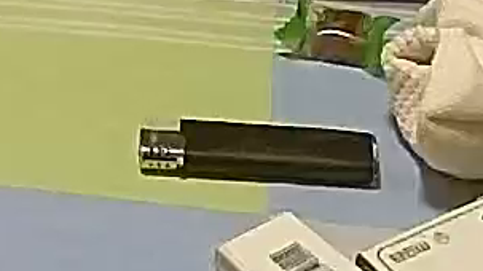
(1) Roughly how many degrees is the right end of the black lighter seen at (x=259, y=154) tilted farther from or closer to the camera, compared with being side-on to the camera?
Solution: 4 deg farther.
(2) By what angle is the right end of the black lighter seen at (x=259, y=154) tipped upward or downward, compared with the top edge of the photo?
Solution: 3 deg down.
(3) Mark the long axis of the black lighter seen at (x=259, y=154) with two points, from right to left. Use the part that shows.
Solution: (x=381, y=162) and (x=136, y=147)
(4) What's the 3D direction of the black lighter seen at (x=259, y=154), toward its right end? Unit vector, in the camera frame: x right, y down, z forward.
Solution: (1.00, 0.06, 0.05)
